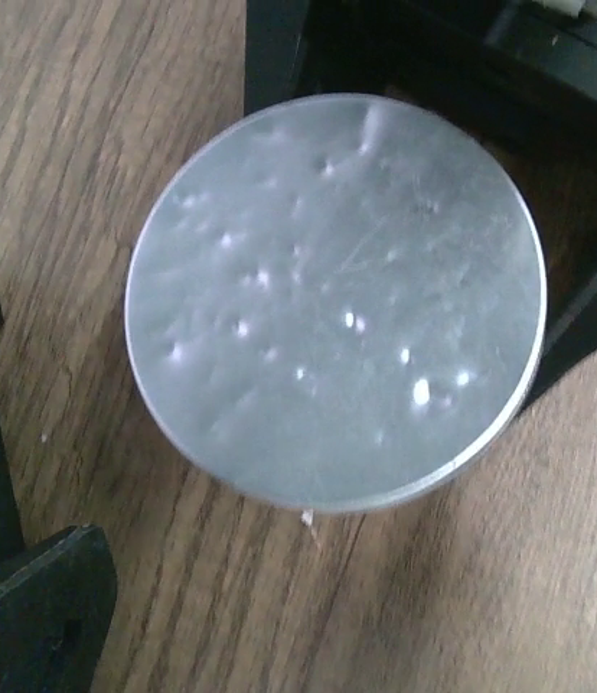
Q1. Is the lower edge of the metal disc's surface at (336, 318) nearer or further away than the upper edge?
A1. Nearer.

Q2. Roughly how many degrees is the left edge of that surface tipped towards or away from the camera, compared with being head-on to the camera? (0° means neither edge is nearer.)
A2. Away from the camera by 8°.

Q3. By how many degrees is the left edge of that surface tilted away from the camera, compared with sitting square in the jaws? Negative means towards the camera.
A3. 4

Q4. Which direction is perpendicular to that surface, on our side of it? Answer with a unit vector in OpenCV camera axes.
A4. x=-0.20, y=-0.23, z=-0.95

